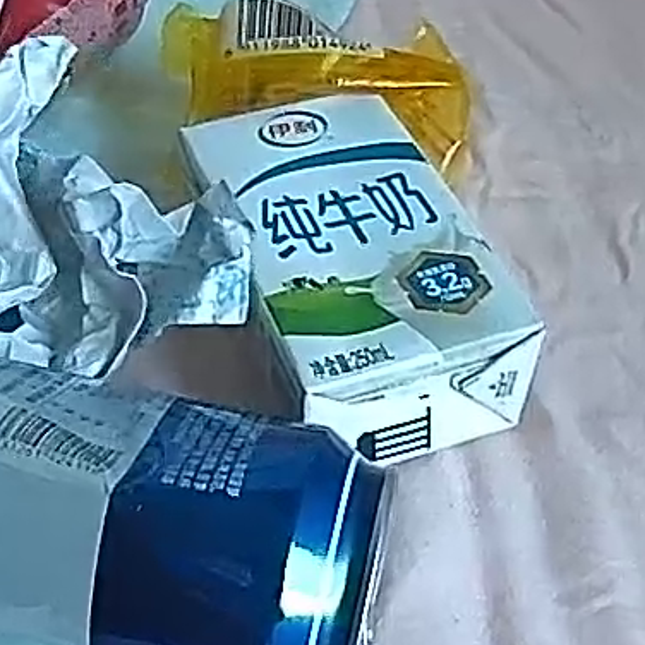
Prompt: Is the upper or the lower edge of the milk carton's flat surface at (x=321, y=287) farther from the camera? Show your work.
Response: Normal (right, down, forward): [0.03, -0.68, -0.73]
Result: upper

